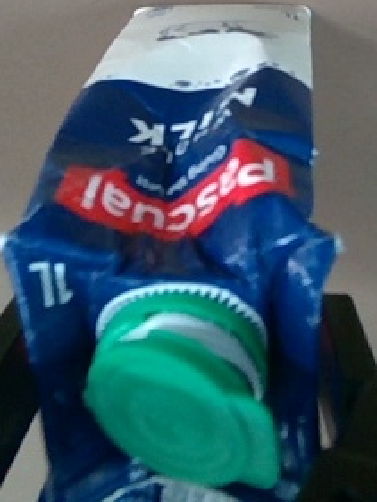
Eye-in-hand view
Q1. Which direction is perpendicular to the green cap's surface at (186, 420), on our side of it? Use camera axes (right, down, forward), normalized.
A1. (-0.37, 0.54, -0.75)

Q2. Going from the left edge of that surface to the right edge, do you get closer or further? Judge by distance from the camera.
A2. Closer.

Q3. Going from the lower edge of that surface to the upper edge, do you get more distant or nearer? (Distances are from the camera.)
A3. Nearer.

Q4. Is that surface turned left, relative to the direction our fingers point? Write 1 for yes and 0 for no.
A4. 1

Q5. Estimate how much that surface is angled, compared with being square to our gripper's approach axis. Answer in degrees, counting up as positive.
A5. -14

